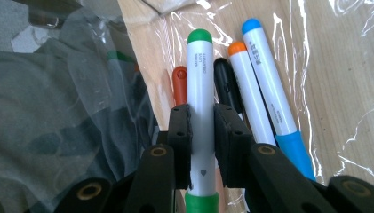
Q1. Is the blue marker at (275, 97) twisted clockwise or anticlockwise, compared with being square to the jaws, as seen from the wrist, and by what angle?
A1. 20 deg anticlockwise

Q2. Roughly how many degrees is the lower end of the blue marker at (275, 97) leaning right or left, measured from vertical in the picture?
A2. 19 deg right

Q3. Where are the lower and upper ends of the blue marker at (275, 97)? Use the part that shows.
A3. (304, 181) and (248, 20)

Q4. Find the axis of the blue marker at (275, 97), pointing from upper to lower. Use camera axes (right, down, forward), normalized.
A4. x=0.31, y=0.95, z=-0.04

